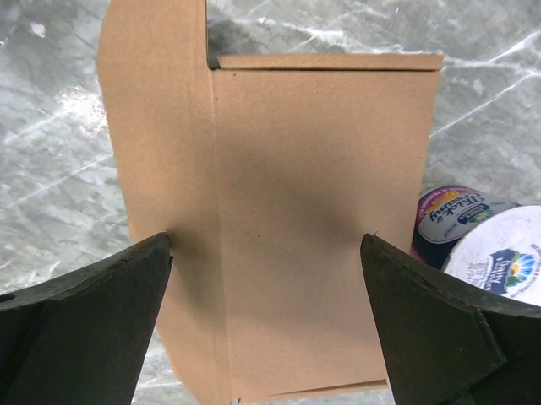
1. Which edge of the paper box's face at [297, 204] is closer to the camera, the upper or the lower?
upper
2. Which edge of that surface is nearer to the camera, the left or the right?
left
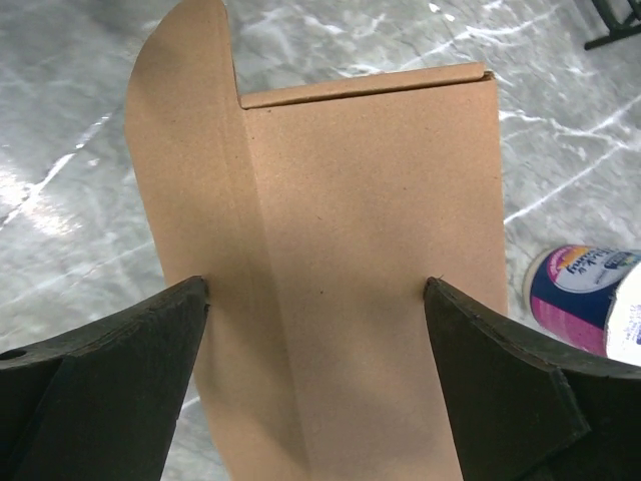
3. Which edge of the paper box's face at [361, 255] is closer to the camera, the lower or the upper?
upper
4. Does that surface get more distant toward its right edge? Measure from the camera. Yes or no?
yes
